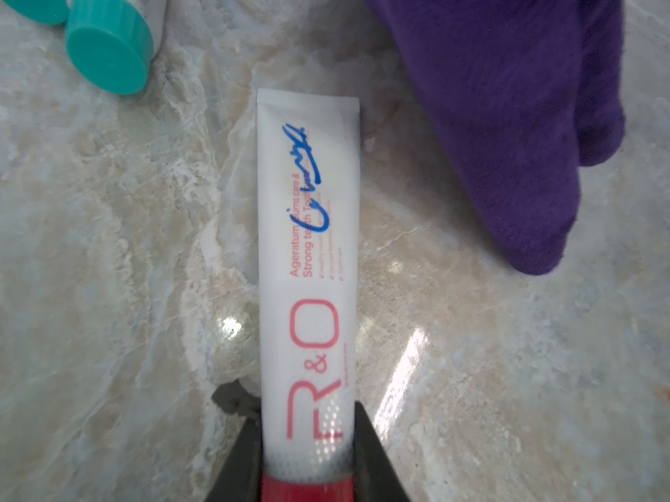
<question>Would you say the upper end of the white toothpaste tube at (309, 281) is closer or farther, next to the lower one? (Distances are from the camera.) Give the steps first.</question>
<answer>Ends: upper (305, 88); lower (313, 500)
Axis, lower to upper (right, down, forward): x=-0.04, y=-0.98, z=0.20
Result: Farther</answer>
